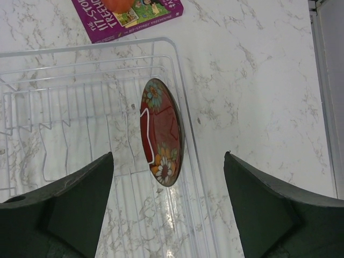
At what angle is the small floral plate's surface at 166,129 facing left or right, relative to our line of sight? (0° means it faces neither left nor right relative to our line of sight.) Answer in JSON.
{"direction": "left", "degrees": 71}
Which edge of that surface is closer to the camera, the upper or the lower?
upper
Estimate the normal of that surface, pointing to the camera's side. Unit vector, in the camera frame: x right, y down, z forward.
(-0.92, 0.18, -0.35)
